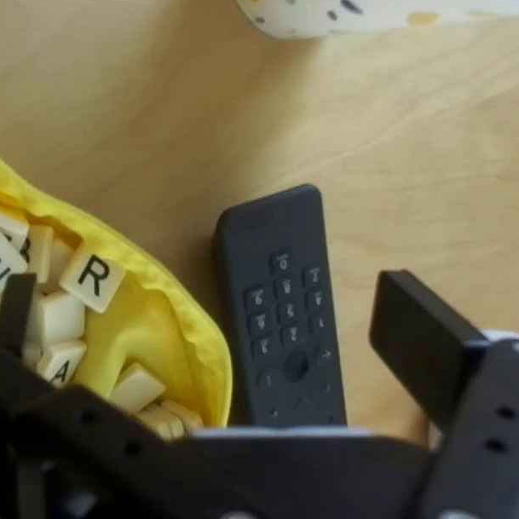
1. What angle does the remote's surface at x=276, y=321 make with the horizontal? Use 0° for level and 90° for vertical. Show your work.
Normal (right, down, forward): [0.58, 0.18, -0.79]
Up: [0.58, 0.14, -0.80]
Result: 2°
